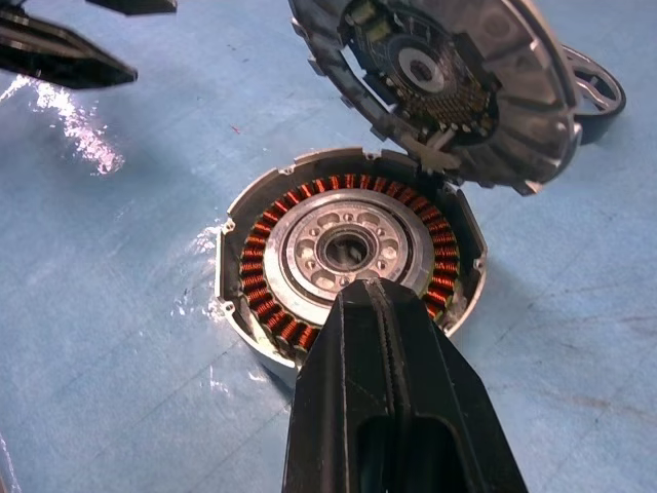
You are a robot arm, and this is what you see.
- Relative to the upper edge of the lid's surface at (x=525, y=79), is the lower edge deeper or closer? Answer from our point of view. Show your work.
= Normal (right, down, forward): (-0.72, 0.69, -0.01)
Result: deeper
